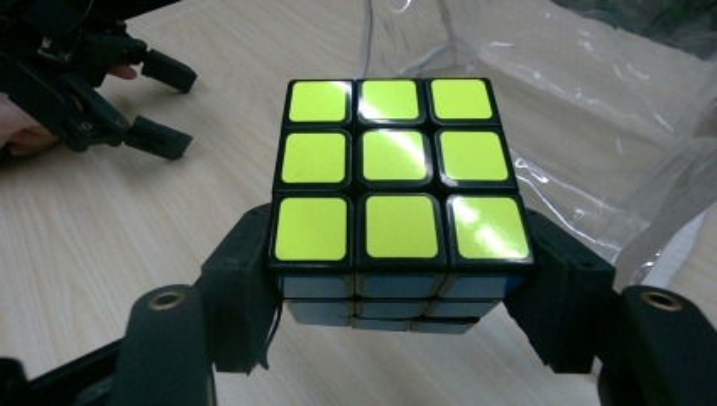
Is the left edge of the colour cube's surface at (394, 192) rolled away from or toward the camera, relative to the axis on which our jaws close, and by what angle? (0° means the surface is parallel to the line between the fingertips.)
away by 1°
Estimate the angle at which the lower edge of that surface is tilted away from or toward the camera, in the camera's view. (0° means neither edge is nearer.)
toward by 30°
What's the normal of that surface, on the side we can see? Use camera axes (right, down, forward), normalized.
[0.00, -0.47, -0.88]
